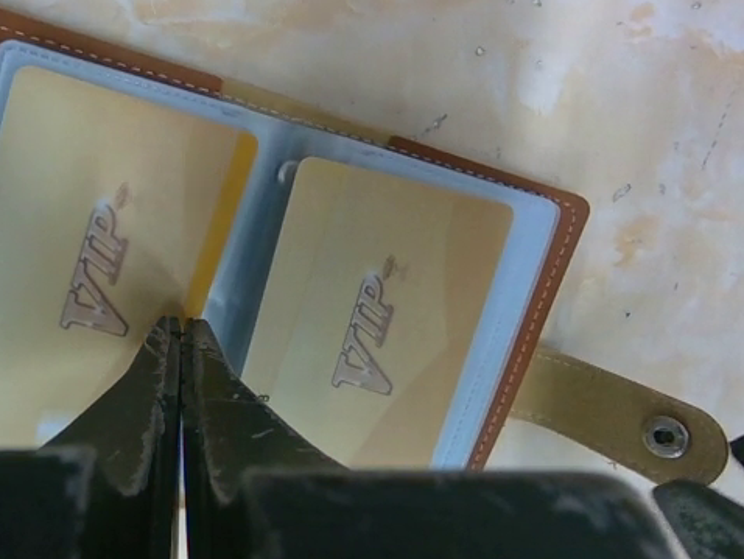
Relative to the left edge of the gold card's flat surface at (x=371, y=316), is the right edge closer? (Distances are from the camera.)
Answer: no
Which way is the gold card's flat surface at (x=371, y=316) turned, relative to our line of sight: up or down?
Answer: down
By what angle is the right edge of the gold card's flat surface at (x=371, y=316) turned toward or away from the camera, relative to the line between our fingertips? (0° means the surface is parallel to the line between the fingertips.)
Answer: 10° away
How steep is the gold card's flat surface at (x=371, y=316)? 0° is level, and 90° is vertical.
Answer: 2°
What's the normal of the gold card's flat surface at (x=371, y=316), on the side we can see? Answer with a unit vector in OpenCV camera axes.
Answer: [0.42, 0.29, -0.86]
